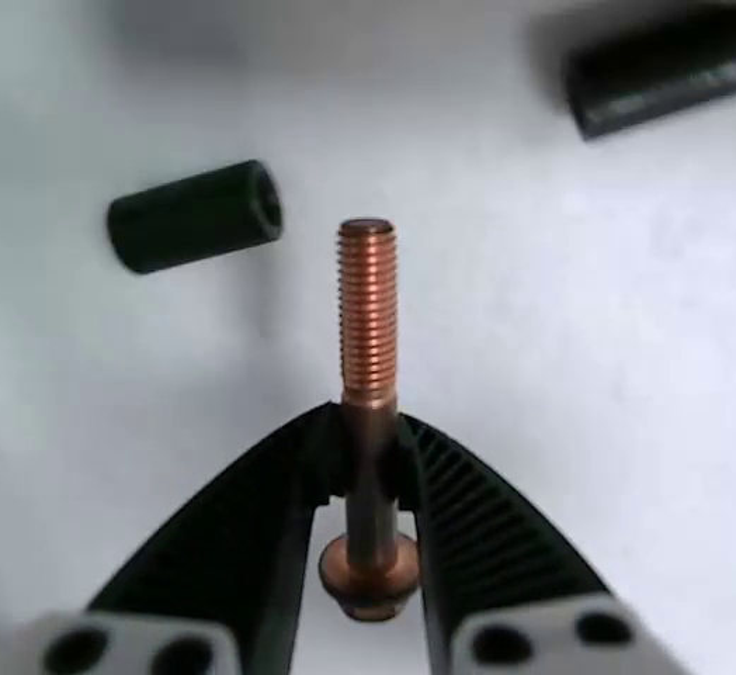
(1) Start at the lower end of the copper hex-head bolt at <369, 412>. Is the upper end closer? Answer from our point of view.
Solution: yes
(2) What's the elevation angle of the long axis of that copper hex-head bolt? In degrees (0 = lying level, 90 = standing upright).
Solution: 7 degrees
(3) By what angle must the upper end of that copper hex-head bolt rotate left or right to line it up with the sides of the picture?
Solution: turn it right by 1 degree
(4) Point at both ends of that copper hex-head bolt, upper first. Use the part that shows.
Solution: <366, 220> and <372, 621>
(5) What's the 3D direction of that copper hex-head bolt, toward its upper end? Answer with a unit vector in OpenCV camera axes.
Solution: (-0.01, -0.93, -0.36)
